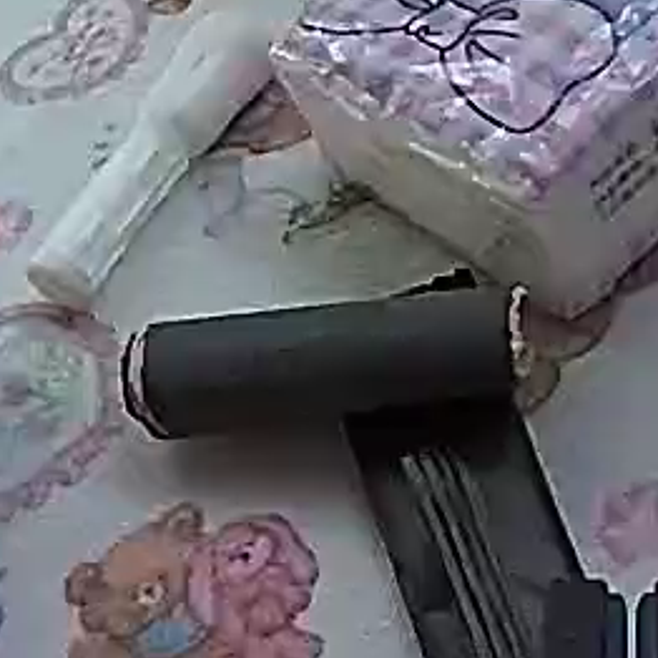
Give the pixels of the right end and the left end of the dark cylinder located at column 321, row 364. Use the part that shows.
column 520, row 336 and column 121, row 390
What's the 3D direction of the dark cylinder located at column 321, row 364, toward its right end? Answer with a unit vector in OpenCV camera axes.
x=0.97, y=-0.14, z=-0.20
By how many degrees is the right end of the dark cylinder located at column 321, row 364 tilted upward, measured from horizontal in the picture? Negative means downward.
8
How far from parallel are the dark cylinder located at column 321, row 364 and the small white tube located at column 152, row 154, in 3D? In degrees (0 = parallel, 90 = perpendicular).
59°
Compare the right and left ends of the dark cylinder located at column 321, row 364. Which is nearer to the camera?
right
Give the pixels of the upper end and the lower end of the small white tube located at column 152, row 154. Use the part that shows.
column 263, row 11 and column 45, row 298
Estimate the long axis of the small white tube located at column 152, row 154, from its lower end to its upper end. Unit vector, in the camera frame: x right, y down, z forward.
x=0.50, y=-0.77, z=0.39
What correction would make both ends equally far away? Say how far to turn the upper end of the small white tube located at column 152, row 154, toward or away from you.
turn it toward me by 25°
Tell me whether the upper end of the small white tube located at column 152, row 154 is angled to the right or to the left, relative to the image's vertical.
right
